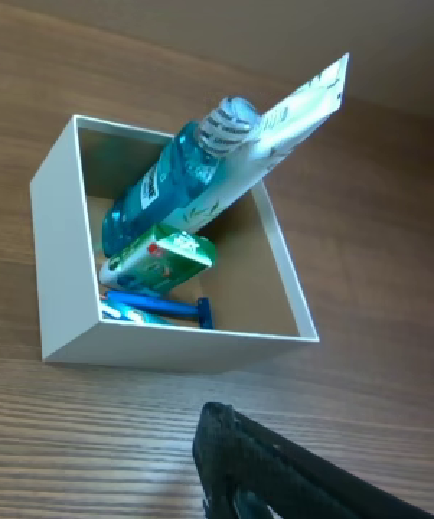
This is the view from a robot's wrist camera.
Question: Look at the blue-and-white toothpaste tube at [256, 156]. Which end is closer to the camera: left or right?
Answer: The right end.

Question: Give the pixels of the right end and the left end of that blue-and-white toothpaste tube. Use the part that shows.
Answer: [355, 58] and [177, 235]

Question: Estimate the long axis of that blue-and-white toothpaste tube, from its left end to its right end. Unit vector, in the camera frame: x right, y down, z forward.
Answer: [0.67, -0.66, -0.33]

